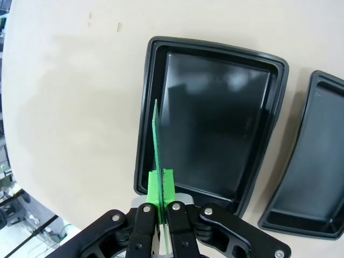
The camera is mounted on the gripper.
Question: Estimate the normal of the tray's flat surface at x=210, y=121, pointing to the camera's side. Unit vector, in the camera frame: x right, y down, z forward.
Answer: x=-0.31, y=0.25, z=-0.92

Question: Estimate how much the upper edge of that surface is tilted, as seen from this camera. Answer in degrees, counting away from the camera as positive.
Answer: -13

